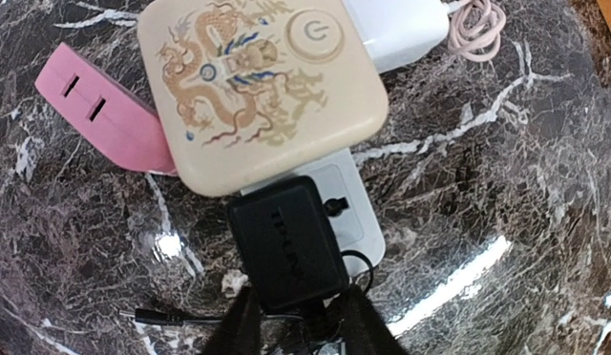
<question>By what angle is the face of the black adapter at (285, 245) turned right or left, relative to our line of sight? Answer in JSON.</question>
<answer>{"direction": "none", "degrees": 0}</answer>
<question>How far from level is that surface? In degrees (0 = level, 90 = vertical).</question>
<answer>2 degrees.</answer>
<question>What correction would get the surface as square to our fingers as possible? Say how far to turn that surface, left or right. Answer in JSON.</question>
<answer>{"turn": "left", "degrees": 3}</answer>
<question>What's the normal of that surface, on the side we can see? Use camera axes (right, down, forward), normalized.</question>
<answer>[0.05, 0.00, -1.00]</answer>
